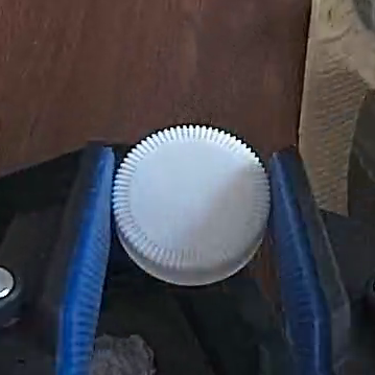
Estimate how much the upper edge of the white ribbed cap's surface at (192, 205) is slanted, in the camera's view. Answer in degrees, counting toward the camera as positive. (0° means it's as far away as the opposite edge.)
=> -18
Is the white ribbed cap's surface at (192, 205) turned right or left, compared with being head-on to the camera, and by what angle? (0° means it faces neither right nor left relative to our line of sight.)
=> Right by 4°
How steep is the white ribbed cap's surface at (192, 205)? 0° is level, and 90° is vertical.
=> 3°
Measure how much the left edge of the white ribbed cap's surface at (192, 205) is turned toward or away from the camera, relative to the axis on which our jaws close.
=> Toward the camera by 3°
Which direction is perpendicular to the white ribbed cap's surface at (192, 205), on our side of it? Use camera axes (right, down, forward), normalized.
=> x=0.06, y=-0.33, z=-0.94
